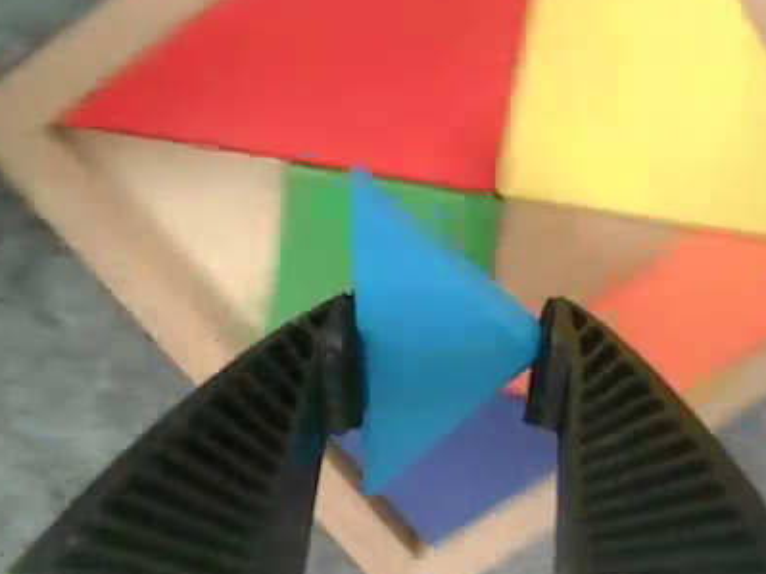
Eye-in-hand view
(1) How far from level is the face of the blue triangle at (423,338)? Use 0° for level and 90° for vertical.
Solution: 12 degrees.
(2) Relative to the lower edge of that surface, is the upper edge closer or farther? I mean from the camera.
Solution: Closer.
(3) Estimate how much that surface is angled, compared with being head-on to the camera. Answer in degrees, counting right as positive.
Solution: -9
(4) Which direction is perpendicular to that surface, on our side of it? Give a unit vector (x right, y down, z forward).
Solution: (-0.18, 0.45, -0.88)
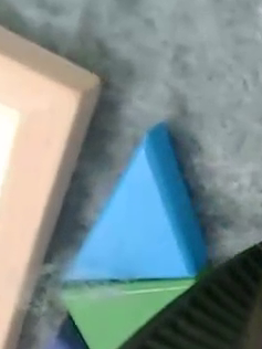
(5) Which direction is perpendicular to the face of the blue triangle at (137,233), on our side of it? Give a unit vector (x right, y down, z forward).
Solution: (-0.44, 0.51, -0.74)
